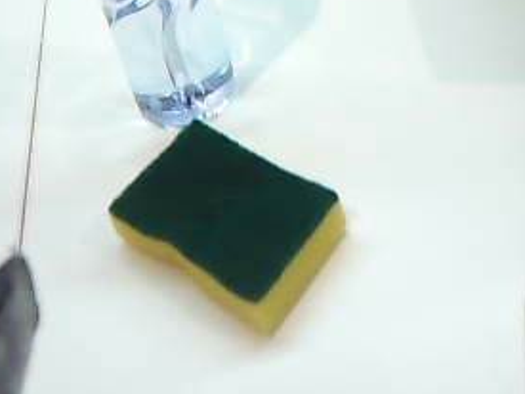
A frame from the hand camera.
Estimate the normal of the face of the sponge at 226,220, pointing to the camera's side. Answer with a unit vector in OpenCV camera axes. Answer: [-0.18, -0.56, -0.81]
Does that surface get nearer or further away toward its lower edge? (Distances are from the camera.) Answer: nearer
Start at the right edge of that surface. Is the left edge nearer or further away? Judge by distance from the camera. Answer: further away
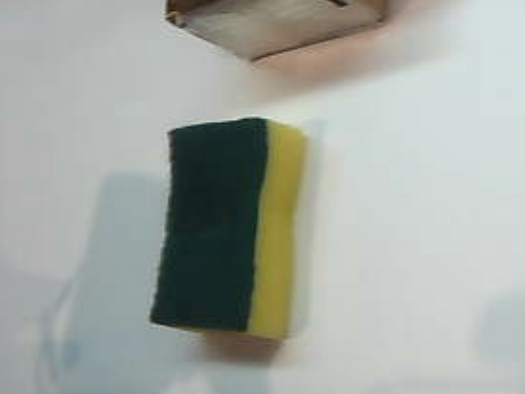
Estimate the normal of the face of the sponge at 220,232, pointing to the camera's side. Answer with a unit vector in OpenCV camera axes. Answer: [-0.74, -0.19, -0.64]
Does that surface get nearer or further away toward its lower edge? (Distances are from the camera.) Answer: nearer
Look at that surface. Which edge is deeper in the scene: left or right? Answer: the left edge
